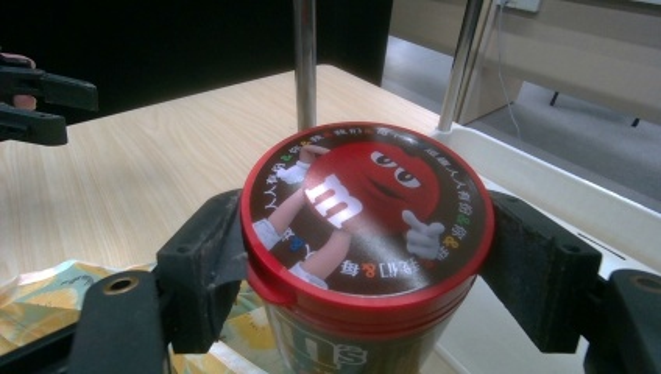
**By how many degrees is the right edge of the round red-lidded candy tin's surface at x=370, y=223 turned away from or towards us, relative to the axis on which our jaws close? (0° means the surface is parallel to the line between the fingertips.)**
away by 2 degrees

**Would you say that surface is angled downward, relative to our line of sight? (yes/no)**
no

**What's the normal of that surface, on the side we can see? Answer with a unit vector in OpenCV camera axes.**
(0.04, -0.70, -0.72)

